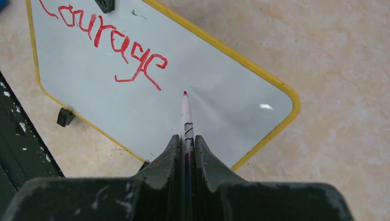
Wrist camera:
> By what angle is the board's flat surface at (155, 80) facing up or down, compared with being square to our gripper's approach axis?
16 degrees up
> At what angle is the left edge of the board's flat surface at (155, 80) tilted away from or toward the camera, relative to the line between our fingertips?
22 degrees away
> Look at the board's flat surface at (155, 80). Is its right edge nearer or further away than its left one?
nearer
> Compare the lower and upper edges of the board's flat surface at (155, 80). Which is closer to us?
upper
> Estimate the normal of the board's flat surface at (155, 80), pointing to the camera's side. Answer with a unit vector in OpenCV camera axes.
[-0.38, 0.51, -0.77]
